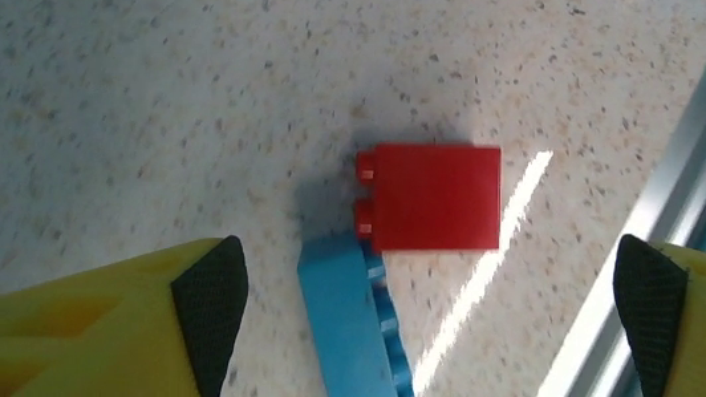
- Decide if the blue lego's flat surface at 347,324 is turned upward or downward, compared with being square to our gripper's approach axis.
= upward
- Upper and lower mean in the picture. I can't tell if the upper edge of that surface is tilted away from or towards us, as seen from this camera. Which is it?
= towards us
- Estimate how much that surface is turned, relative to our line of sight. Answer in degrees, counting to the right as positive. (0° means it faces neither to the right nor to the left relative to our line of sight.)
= 2
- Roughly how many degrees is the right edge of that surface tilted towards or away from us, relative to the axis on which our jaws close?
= away from us by 11°
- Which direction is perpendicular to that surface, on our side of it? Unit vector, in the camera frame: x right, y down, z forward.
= x=0.03, y=0.15, z=-0.99
